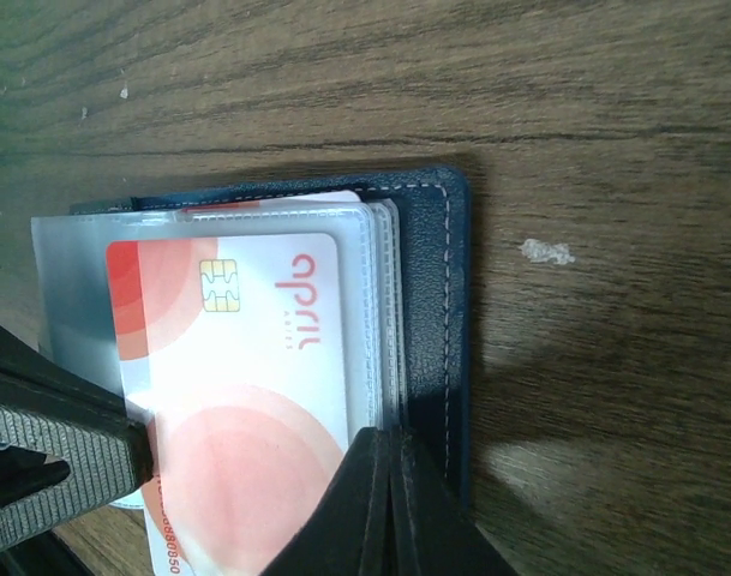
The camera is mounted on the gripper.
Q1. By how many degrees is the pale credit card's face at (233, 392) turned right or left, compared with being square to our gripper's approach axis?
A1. 19° left.

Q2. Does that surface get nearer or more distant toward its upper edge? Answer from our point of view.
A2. Nearer.

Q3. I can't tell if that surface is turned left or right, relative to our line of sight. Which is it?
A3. Left.

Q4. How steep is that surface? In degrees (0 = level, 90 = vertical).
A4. 18°.

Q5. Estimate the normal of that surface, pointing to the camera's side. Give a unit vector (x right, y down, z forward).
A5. (-0.36, 0.20, -0.91)

